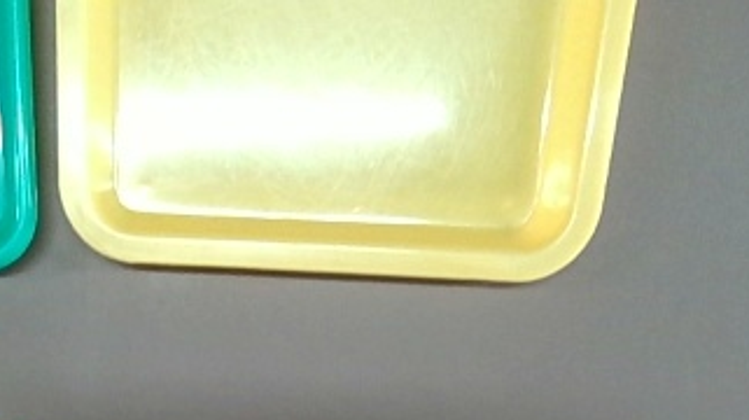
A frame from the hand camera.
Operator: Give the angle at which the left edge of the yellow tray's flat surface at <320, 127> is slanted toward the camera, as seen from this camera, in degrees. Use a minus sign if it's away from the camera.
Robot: 4
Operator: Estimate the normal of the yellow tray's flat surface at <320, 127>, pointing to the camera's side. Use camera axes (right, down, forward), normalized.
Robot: (0.13, -0.04, -0.99)
